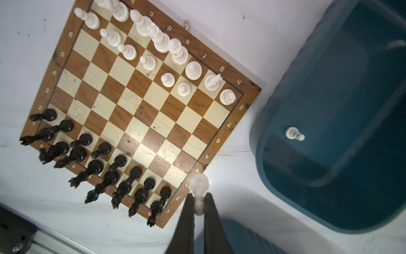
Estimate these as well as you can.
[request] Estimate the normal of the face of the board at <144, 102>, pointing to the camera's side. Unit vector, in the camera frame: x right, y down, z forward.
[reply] x=0.00, y=0.23, z=-0.97
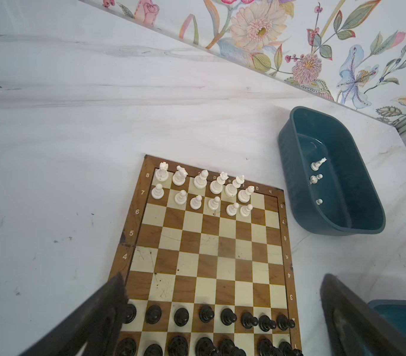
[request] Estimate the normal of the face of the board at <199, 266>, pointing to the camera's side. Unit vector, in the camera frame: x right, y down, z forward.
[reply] x=0.27, y=-0.47, z=-0.84
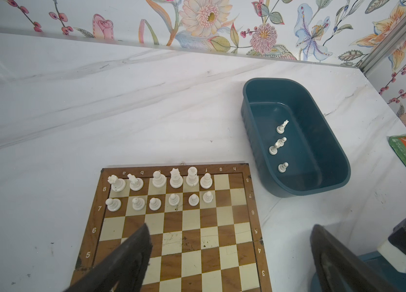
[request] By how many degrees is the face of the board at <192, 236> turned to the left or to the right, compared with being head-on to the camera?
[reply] right by 1 degree
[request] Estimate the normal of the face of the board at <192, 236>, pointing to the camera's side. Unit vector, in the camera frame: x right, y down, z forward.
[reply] x=0.06, y=-0.50, z=-0.86
